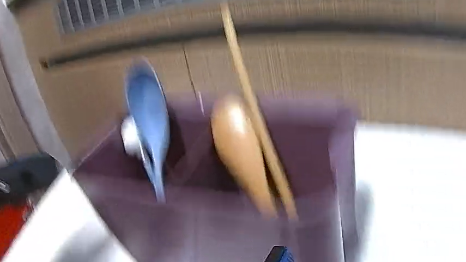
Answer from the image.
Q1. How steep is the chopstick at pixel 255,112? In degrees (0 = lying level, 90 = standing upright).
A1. 52°

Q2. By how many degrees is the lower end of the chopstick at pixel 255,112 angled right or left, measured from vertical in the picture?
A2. 19° right

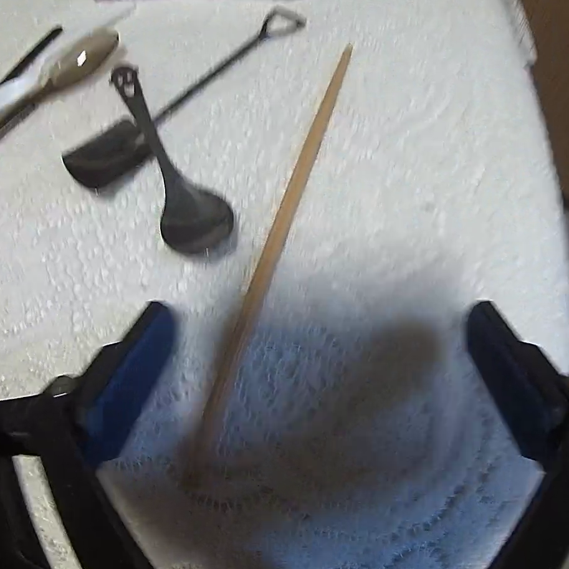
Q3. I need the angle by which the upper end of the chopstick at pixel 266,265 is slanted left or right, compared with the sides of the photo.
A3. 20° right

